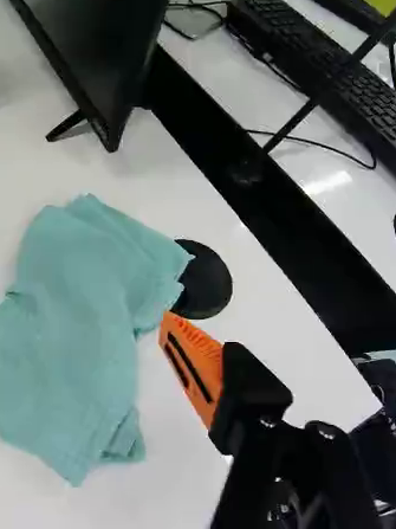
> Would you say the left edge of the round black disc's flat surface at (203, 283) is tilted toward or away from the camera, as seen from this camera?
Toward the camera.
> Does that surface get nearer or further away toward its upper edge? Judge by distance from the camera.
Further away.
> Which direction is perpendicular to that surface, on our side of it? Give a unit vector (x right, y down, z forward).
[0.44, -0.34, -0.83]
